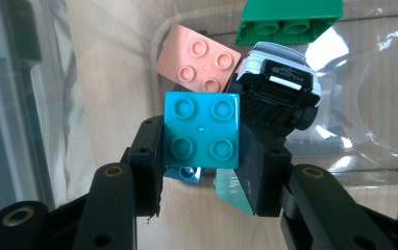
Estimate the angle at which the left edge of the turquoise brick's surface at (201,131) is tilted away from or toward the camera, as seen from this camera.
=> 1° toward
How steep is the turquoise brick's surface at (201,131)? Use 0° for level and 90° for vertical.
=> 12°
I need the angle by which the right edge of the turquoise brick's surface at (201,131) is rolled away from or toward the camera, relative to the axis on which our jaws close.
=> 6° toward
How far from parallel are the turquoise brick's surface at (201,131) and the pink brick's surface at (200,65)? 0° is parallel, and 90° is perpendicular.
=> 13°
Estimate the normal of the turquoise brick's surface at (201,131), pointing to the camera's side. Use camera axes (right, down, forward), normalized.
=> x=0.01, y=-0.02, z=-1.00
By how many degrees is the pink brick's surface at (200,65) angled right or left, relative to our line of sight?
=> 6° left
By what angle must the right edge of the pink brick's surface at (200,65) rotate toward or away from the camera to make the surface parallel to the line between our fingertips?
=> turn it 12° away from the camera
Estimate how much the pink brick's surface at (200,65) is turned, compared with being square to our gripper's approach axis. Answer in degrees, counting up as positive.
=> 7
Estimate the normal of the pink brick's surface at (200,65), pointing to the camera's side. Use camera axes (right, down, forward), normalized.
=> x=-0.11, y=0.18, z=-0.98
